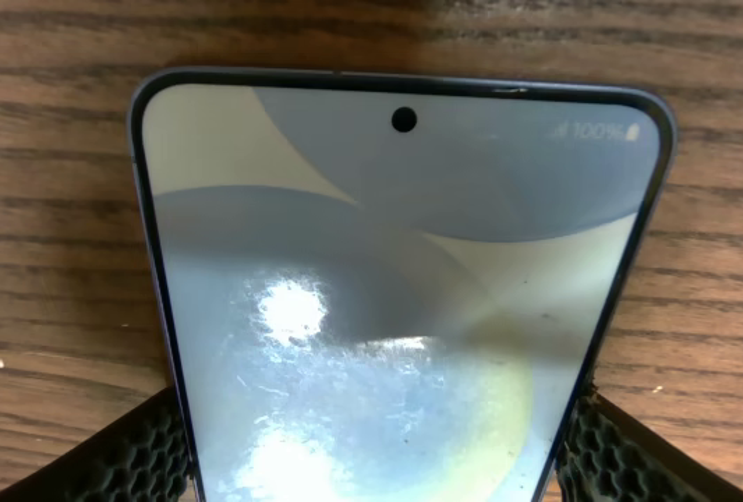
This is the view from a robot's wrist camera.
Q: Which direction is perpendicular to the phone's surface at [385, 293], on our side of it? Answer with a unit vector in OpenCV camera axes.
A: [0.00, 0.42, -0.91]
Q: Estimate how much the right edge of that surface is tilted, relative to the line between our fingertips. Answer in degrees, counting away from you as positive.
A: -1
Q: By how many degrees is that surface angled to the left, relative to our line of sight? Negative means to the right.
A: -2
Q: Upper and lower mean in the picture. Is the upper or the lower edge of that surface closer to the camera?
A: The upper edge.
